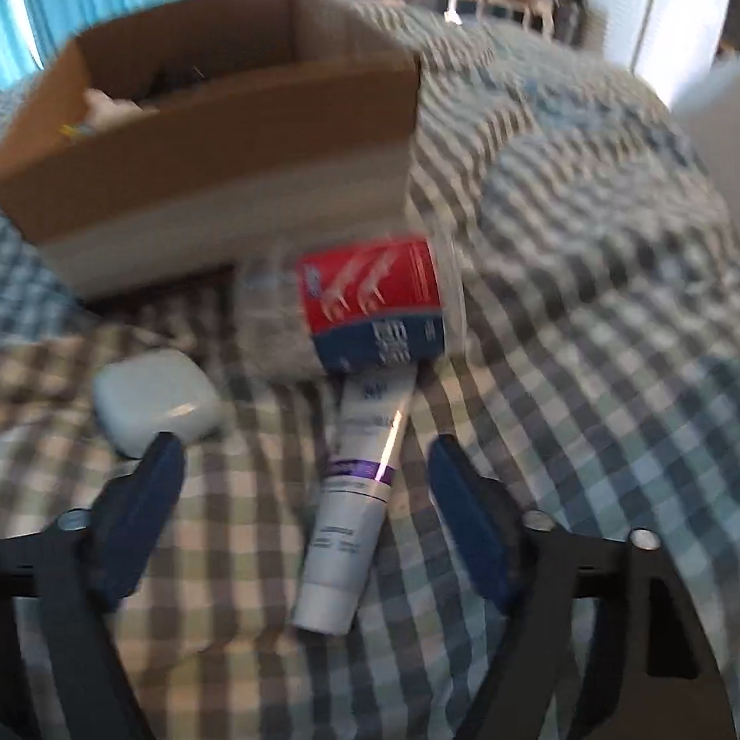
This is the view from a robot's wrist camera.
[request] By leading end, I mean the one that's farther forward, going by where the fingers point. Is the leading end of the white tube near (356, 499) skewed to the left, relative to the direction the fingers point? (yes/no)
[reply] No
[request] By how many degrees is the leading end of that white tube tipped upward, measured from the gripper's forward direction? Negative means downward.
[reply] 34
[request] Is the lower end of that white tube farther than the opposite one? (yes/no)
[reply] No
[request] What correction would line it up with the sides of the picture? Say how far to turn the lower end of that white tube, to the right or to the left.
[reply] Turn it to the right by 13°
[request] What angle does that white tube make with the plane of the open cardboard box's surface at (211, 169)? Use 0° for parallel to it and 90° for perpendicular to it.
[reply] 60°
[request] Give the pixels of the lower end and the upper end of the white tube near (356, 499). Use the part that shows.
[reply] (319, 634) and (385, 359)
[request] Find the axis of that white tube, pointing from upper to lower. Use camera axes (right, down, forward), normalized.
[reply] x=-0.17, y=0.78, z=-0.60
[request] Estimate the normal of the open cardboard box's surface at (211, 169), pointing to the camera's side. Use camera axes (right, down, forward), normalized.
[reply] x=0.31, y=0.86, z=-0.42
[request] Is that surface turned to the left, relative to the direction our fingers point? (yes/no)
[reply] No
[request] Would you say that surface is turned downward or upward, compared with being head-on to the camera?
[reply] Downward
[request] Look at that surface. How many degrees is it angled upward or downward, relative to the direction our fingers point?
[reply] Downward by 41°
